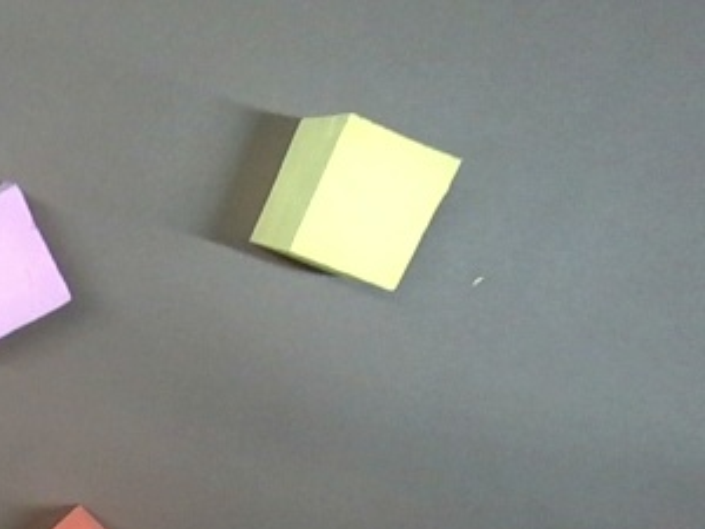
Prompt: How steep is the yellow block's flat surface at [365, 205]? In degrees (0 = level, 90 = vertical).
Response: 1 deg

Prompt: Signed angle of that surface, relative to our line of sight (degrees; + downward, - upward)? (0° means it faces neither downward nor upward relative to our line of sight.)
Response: 5

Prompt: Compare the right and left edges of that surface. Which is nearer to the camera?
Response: the left edge

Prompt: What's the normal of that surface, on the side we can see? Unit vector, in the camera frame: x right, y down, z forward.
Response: (0.41, 0.14, -0.90)

